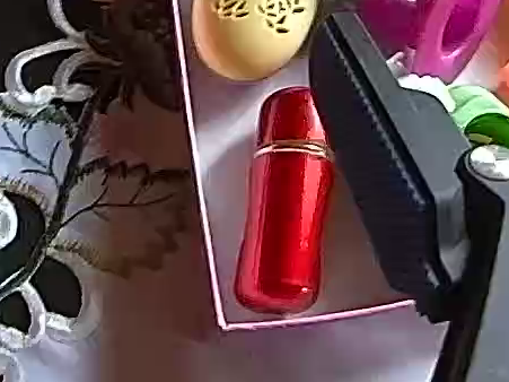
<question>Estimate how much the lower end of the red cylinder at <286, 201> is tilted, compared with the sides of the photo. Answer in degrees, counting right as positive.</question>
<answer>-6</answer>
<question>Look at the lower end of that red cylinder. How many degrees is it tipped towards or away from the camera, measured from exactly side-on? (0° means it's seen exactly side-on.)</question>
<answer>18 degrees towards.</answer>
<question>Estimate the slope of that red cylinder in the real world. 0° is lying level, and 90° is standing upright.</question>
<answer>2 degrees.</answer>
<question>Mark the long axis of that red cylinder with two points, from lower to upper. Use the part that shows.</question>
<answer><273, 313> and <296, 87></answer>
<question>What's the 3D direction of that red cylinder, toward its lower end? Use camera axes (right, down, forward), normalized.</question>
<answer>x=-0.09, y=0.95, z=-0.31</answer>
